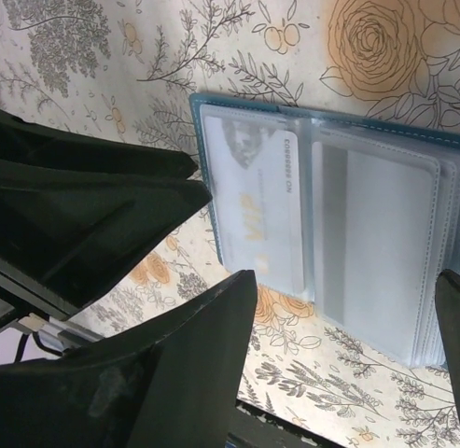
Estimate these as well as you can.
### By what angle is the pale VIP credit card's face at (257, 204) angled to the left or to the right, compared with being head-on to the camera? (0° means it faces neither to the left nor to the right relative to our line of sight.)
48° left

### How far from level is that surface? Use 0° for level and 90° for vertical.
1°

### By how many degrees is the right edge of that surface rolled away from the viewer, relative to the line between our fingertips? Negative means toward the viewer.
-33

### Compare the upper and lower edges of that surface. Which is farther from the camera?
Lower

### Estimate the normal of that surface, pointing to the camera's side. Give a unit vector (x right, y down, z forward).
(-0.73, 0.38, -0.57)

